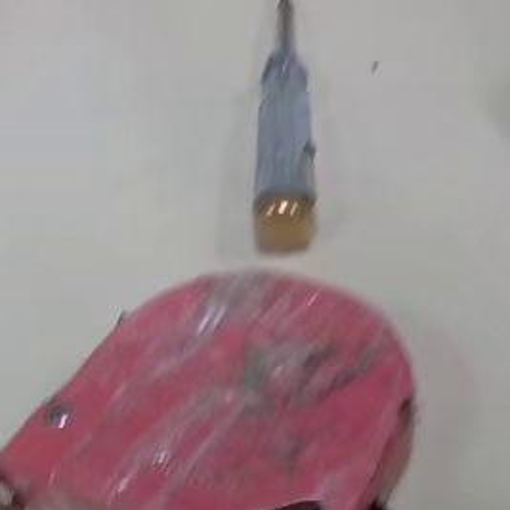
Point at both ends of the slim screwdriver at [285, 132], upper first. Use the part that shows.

[284, 0] and [285, 252]

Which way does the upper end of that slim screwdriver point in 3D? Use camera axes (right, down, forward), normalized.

x=0.04, y=-0.65, z=0.76

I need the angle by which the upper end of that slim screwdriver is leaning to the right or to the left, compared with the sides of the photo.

0 deg

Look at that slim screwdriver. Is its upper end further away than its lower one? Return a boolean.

True

